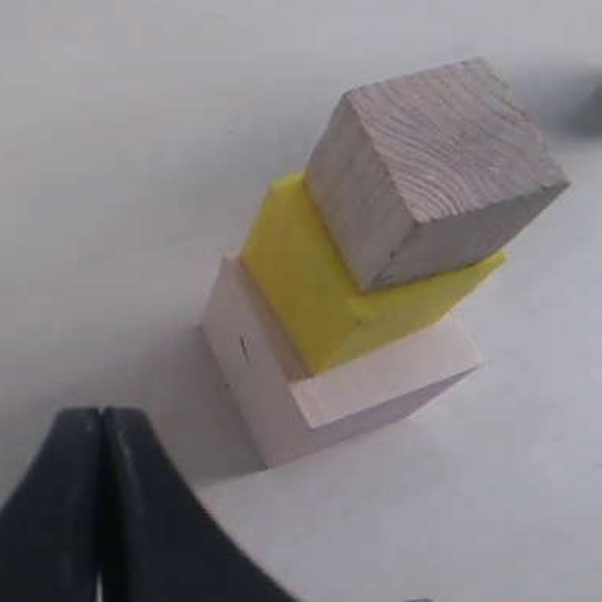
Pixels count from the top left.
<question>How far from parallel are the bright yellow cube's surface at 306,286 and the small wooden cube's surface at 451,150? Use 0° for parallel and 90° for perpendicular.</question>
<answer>90°</answer>
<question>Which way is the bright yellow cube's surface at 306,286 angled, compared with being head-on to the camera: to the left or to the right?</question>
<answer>left</answer>
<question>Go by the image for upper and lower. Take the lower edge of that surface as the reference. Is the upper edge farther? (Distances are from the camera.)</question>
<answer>no</answer>
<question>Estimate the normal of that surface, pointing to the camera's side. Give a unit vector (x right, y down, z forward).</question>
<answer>[-0.83, 0.37, -0.42]</answer>
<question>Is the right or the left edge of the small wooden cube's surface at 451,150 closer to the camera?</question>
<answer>left</answer>
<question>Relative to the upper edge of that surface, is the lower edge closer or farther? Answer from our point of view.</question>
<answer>closer</answer>
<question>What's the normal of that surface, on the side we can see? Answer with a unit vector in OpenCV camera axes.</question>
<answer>[0.26, -0.40, -0.88]</answer>
